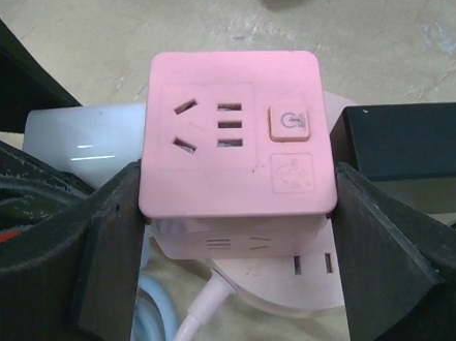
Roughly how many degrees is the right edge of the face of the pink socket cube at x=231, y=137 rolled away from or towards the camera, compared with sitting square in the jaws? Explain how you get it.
Normal (right, down, forward): [-0.03, -0.36, -0.93]
Line between the fingertips: [1.00, 0.00, -0.04]
Result: 0°
